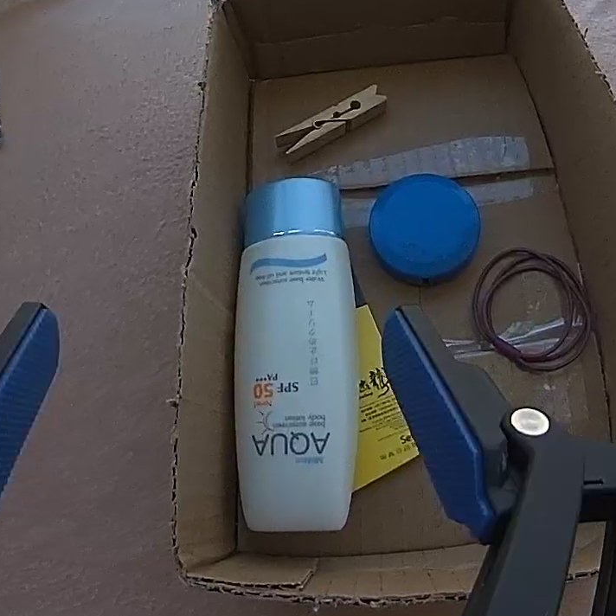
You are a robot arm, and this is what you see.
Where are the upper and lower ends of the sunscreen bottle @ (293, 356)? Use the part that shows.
(289, 177) and (292, 532)

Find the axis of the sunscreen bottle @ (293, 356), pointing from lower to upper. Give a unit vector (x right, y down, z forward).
(-0.04, -0.94, 0.33)

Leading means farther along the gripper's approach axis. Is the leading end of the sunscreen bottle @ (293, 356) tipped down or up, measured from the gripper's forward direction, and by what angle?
up by 41°

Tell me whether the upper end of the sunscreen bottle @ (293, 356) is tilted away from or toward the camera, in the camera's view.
away from the camera

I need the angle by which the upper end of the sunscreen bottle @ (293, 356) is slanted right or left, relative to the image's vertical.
left by 1°

